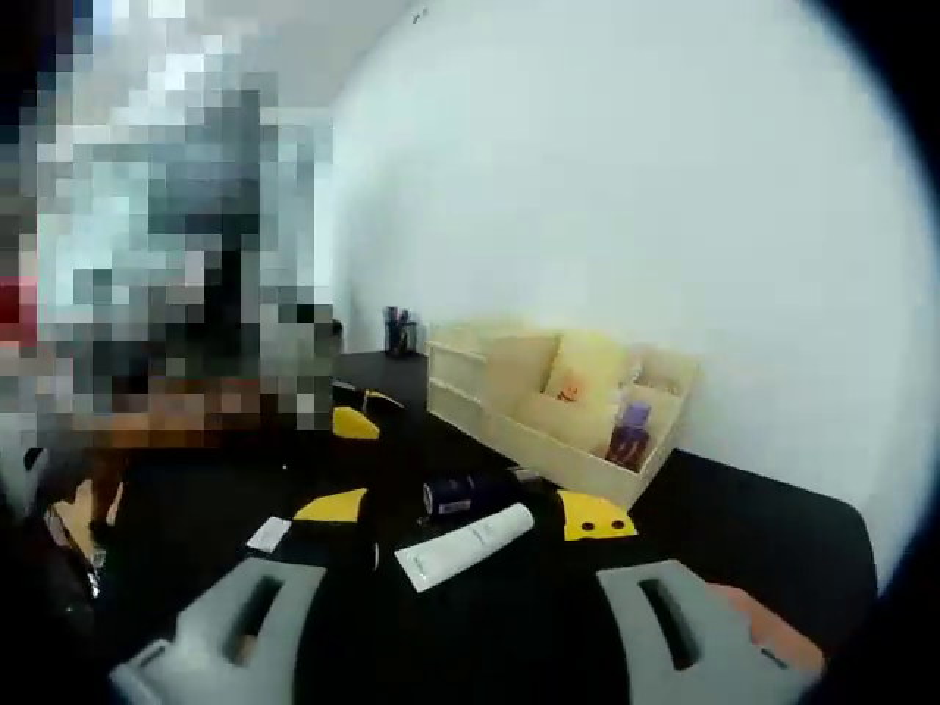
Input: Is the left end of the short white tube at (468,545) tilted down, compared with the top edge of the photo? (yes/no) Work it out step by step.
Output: Ends: left (404,573); right (530,511)
Result: Yes.
